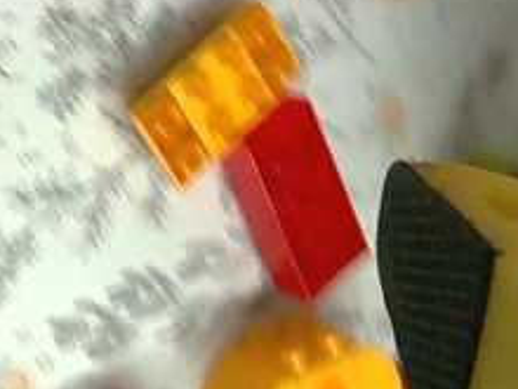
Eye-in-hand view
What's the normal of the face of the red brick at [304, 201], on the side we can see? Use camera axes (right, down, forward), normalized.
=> x=0.58, y=0.18, z=-0.80
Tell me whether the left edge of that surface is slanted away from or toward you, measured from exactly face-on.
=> toward me
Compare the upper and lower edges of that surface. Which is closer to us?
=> the upper edge
